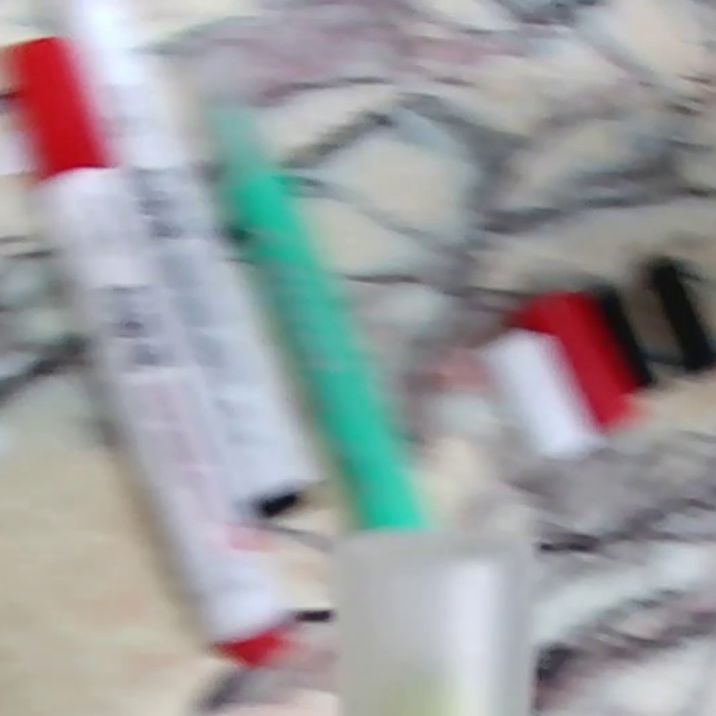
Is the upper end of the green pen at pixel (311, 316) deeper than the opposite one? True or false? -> true
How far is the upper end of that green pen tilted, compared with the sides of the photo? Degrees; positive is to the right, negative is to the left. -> -24
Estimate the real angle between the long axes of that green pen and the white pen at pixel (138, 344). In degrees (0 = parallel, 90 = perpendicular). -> 3 degrees
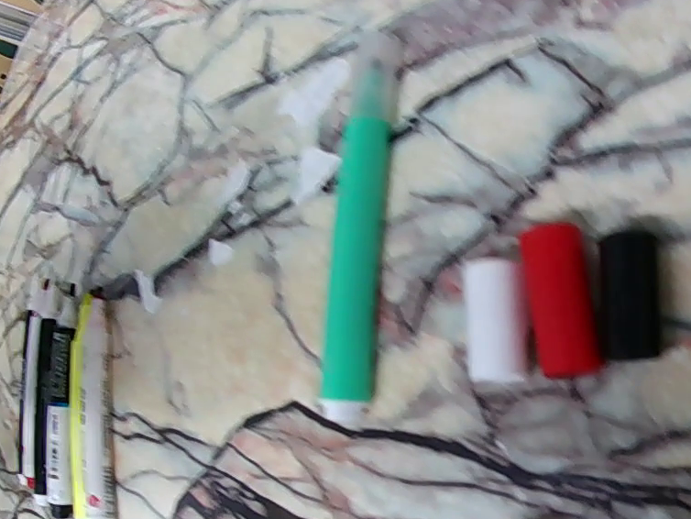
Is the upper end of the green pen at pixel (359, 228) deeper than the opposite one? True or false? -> true
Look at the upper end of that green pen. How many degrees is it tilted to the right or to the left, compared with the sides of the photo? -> 5 degrees right
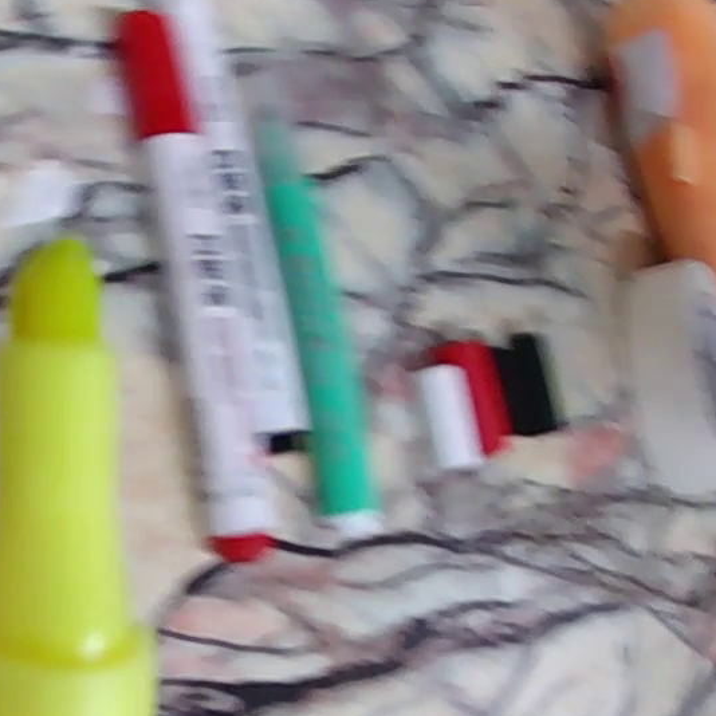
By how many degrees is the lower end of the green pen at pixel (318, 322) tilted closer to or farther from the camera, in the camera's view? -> 10 degrees closer
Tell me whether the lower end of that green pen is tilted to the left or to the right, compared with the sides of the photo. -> right
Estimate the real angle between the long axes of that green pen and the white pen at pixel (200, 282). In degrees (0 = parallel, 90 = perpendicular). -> 1 degree
